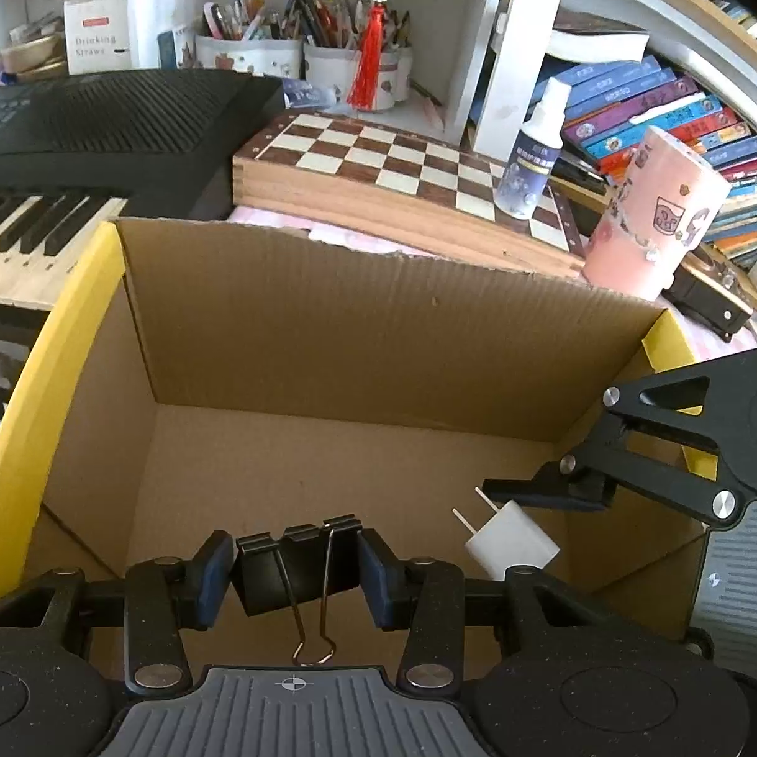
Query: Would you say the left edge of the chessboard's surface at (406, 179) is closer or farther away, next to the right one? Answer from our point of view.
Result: Closer
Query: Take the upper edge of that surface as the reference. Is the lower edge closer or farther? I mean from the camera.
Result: Closer
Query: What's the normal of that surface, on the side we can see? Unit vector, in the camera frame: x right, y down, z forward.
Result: x=0.21, y=-0.59, z=-0.78
